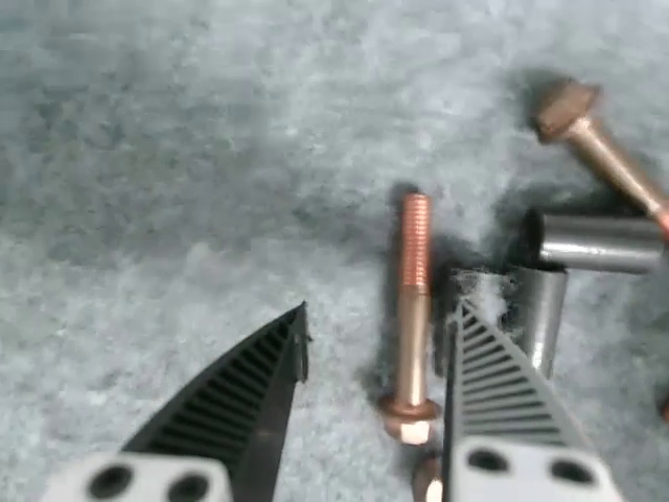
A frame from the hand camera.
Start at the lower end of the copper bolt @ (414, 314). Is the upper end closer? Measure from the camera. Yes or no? Yes.
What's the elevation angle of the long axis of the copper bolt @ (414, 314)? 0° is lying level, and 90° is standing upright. 2 deg.
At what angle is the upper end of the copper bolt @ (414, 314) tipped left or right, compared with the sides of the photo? 2 deg right.
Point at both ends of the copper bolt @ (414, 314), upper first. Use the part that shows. (419, 193) and (409, 443)
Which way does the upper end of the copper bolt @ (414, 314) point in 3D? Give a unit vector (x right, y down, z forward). (0.03, -1.00, -0.09)
